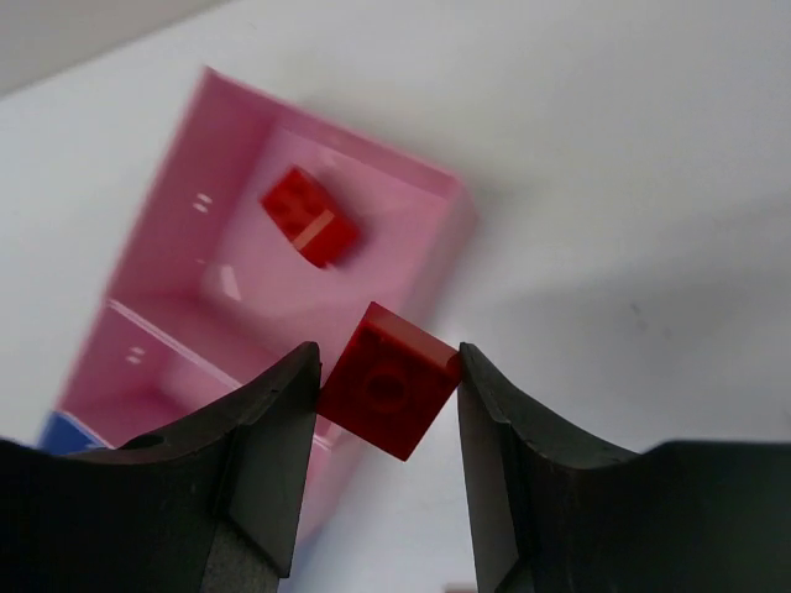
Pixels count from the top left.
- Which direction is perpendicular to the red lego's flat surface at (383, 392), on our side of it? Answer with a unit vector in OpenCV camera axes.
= (-0.14, 0.19, -0.97)
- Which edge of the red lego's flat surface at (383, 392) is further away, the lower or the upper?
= Lower.
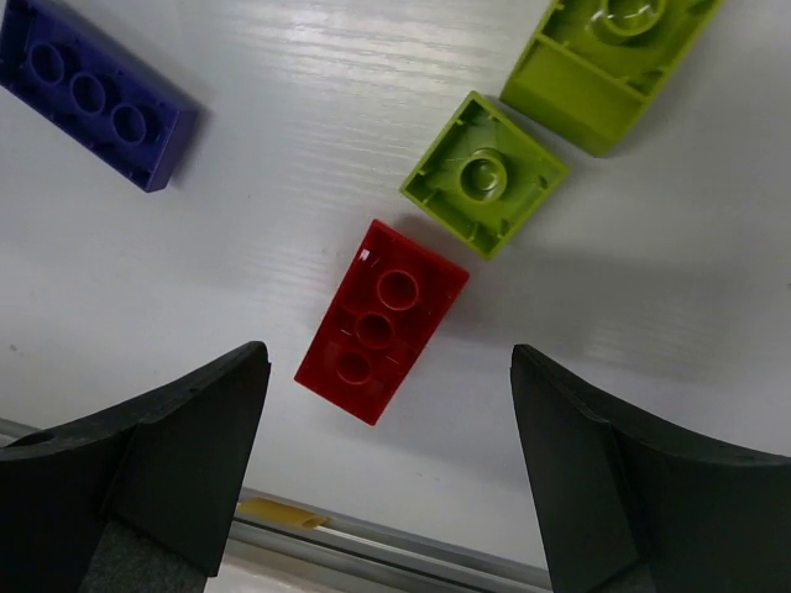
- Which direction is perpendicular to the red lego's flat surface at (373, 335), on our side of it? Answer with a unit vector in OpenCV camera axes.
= (-0.19, 0.35, -0.92)
